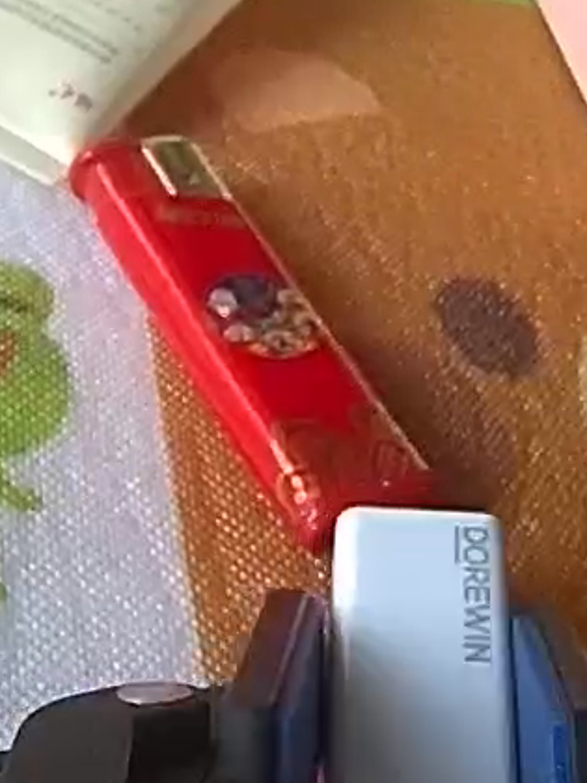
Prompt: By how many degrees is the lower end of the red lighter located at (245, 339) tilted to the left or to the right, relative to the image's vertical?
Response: 34° right

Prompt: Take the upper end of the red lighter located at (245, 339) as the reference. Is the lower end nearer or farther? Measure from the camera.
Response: nearer

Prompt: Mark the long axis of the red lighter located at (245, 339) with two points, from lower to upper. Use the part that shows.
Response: (383, 540) and (109, 136)

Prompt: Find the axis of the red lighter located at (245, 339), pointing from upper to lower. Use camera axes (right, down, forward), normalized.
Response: (0.49, 0.70, -0.52)

